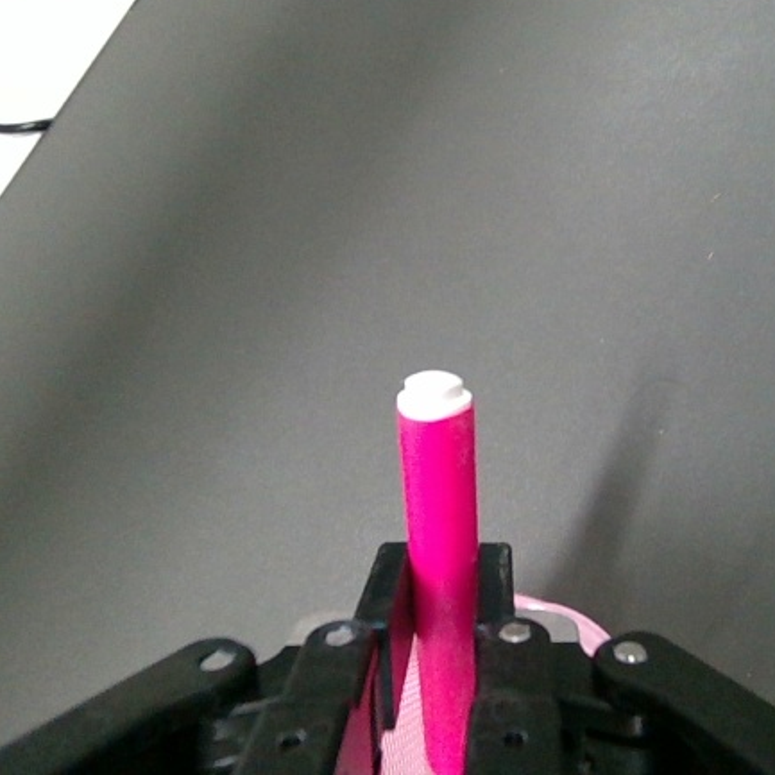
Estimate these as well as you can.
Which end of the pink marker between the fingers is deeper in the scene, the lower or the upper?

the lower end

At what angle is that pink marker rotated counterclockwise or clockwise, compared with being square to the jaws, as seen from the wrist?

0 deg

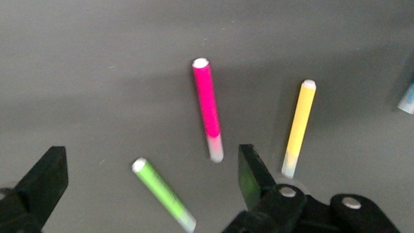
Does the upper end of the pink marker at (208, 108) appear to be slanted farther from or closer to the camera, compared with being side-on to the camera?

closer to the camera

